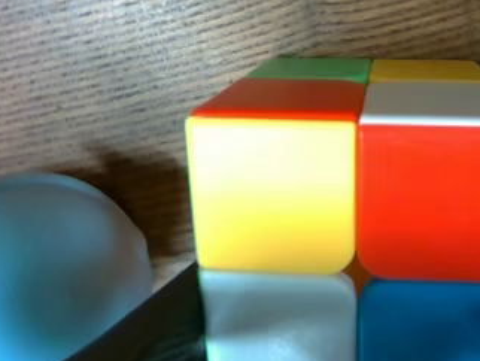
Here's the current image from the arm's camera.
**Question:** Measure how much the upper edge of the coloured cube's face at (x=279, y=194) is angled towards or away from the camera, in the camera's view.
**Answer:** towards by 26°

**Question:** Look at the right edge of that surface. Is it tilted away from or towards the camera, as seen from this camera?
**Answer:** towards

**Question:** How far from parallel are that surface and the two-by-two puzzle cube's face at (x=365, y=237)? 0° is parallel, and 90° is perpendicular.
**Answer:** 0°

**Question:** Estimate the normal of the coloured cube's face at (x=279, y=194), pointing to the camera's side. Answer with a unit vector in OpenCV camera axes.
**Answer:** (-0.26, 0.40, -0.88)

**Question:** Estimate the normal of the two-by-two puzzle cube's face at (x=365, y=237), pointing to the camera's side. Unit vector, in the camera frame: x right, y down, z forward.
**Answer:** (-0.26, 0.40, -0.88)

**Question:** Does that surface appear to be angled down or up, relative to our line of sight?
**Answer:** down

